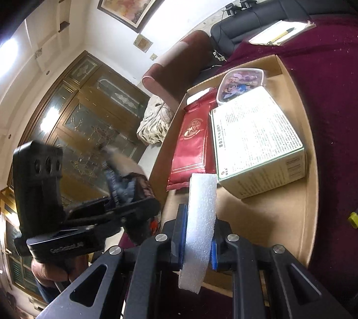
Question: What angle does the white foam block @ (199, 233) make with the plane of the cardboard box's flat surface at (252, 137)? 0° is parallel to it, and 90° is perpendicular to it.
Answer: 18 degrees.

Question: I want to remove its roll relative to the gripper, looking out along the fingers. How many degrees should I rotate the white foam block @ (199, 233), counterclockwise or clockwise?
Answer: Turn it 6 degrees counterclockwise.

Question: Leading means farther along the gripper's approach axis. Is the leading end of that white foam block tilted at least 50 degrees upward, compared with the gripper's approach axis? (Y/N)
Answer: Y

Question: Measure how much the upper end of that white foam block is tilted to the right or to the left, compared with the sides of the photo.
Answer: 7 degrees to the right.

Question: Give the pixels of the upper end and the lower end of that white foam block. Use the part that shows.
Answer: (206, 173) and (192, 292)

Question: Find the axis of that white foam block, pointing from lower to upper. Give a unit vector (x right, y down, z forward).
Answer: x=0.12, y=-0.97, z=0.22

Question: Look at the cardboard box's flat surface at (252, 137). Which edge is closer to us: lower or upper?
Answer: The lower edge.

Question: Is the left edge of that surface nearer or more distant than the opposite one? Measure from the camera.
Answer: More distant.

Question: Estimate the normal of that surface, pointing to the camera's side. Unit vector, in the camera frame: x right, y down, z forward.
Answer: x=-0.66, y=-0.51, z=-0.55

